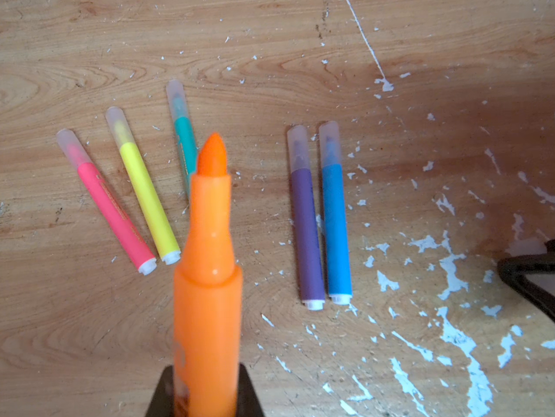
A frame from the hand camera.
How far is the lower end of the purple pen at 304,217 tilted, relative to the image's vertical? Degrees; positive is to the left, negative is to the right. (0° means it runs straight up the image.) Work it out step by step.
Ends: lower 313,310; upper 296,126
Result: -6
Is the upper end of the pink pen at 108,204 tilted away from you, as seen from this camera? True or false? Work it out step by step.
Ends: upper 60,130; lower 151,271
Axis, lower to upper (right, down, forward): (-0.65, -0.75, 0.11)
Result: true
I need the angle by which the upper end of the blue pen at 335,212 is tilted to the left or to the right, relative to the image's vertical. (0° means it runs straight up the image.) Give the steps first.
Ends: upper 330,121; lower 339,304
Result: to the left by 3°
